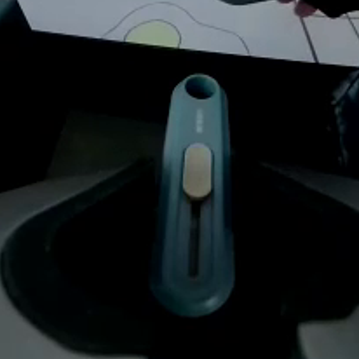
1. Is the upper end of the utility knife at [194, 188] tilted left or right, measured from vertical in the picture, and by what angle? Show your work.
Ends: upper [194, 74]; lower [194, 316]
Result: 0 degrees
